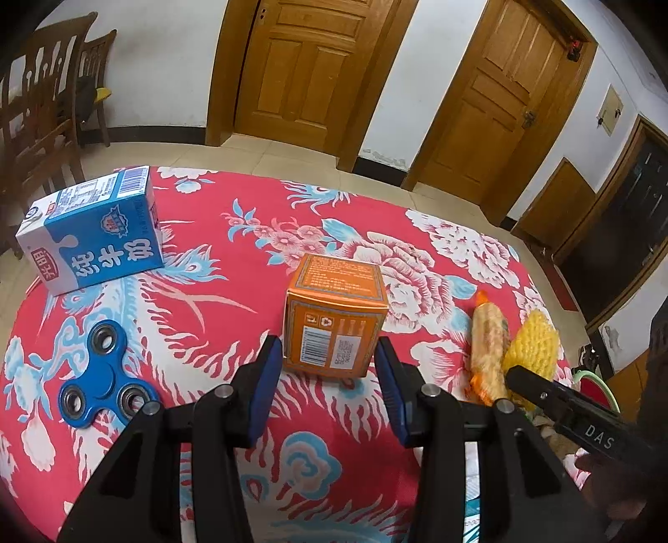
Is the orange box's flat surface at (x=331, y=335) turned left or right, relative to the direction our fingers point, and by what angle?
left by 5°
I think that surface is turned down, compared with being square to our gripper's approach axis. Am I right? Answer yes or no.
yes
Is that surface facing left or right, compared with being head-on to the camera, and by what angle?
left by 6°
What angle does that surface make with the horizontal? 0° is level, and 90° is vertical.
73°
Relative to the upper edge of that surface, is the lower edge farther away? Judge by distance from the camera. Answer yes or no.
yes
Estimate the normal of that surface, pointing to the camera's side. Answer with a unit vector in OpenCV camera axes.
(-0.07, 0.48, -0.87)
